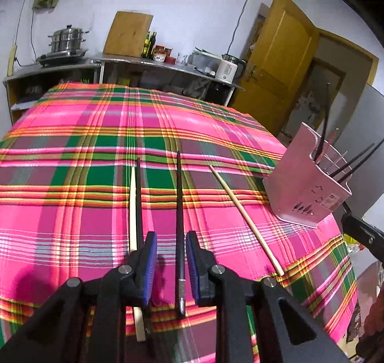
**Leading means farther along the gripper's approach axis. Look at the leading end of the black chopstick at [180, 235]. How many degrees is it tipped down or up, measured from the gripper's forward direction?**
33 degrees up

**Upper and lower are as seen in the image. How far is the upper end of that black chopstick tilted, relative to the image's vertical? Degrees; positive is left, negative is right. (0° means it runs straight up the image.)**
1

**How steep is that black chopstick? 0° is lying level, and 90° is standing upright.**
1 degree

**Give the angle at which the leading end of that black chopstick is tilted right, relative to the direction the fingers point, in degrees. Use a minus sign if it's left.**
2

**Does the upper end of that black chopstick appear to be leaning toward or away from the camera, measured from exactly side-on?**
away from the camera

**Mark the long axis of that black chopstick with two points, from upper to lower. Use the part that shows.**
[178, 151] and [180, 319]

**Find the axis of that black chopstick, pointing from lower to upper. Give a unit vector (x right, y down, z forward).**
[-0.07, -0.71, 0.71]

